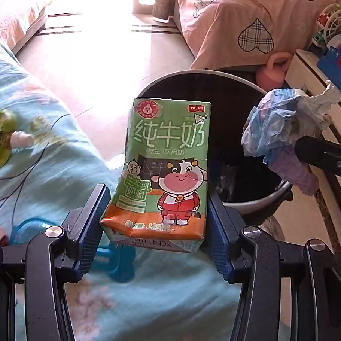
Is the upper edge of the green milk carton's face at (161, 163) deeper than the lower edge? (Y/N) Y
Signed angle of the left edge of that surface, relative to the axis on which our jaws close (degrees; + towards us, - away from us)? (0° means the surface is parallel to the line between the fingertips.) -5
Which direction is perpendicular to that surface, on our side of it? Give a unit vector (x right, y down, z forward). [0.00, -0.38, -0.93]
